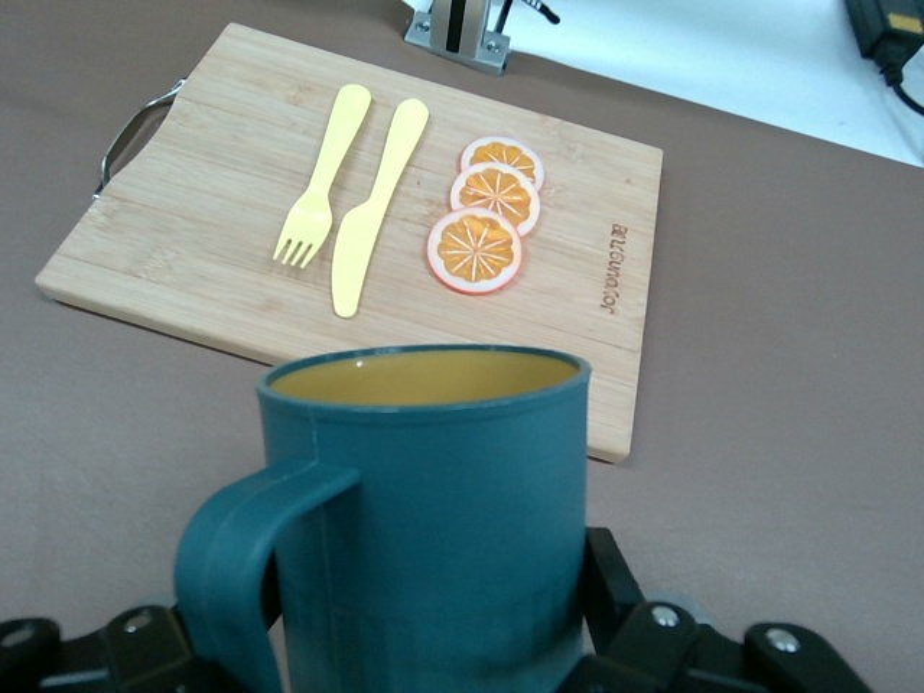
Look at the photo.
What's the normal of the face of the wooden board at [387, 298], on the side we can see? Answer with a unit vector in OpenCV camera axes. x=0.13, y=-0.45, z=-0.89
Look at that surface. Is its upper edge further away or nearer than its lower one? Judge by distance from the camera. Further away
